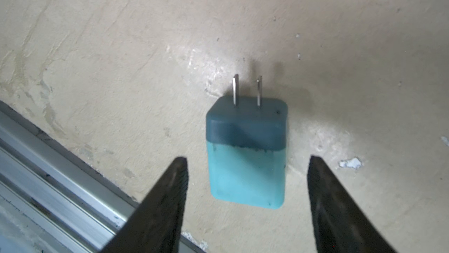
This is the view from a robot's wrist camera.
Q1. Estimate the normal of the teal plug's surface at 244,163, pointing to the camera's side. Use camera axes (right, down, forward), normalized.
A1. [-0.31, 0.48, -0.82]

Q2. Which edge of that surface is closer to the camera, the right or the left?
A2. right

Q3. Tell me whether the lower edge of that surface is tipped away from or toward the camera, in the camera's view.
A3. away

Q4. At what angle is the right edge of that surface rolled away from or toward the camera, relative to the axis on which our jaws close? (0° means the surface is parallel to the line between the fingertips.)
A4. toward by 14 degrees

